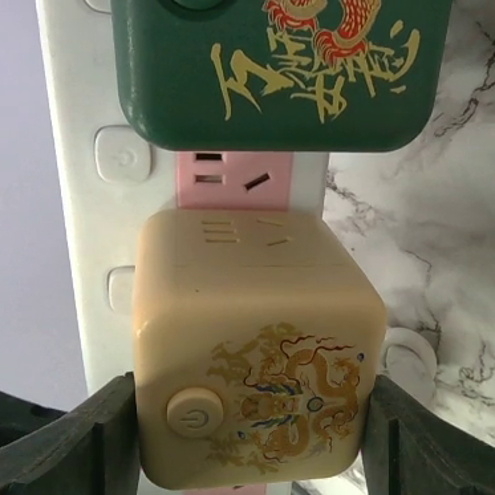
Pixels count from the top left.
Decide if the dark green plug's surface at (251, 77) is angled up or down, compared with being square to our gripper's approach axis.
Up.
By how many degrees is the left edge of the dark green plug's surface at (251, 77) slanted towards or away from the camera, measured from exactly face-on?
Towards by 2°.
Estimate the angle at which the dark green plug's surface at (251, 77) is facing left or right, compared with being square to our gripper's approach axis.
Right by 5°.
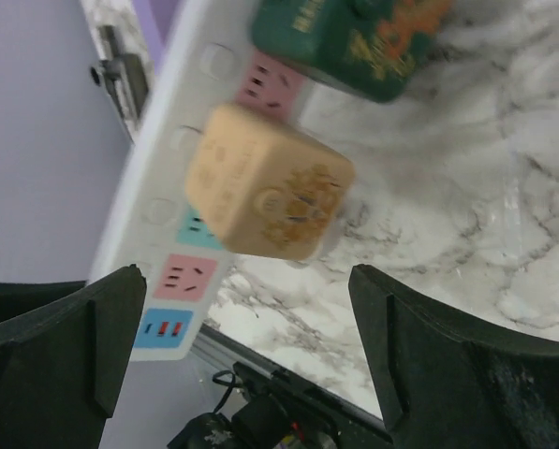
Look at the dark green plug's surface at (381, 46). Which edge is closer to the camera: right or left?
Left.
